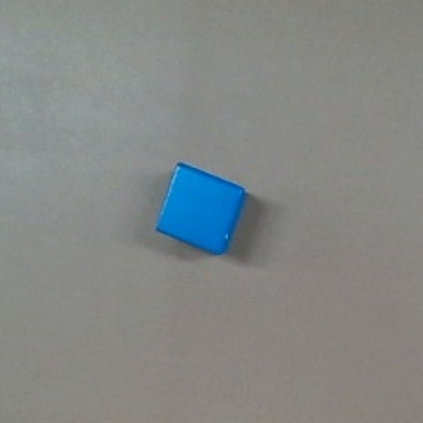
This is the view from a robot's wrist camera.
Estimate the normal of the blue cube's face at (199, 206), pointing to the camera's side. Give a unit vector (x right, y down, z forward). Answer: x=-0.10, y=-0.05, z=-0.99
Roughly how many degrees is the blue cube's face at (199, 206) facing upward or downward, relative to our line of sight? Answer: Up by 3°
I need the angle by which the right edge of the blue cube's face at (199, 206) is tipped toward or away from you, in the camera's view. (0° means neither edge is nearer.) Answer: Toward by 6°
